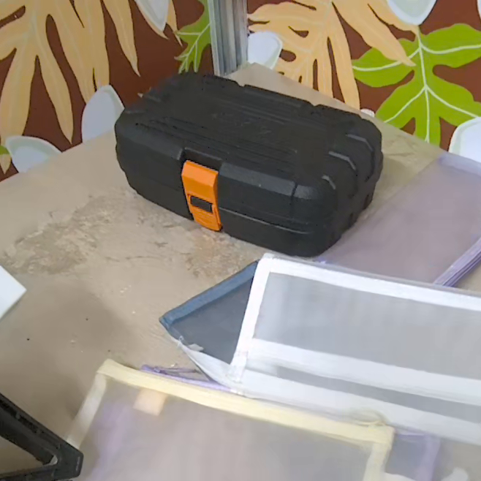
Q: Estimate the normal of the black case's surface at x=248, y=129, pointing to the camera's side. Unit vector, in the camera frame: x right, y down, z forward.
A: x=-0.06, y=-0.80, z=-0.59
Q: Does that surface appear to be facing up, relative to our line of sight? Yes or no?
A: Yes.
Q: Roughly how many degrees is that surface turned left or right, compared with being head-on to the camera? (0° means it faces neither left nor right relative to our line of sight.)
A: 6° left.
